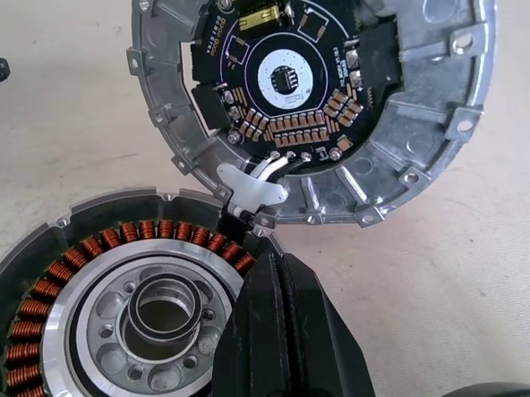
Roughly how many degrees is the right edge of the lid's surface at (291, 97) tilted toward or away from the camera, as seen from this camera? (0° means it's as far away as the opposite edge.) 10° toward
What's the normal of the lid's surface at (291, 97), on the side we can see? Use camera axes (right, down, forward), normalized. (-0.25, 0.38, -0.89)
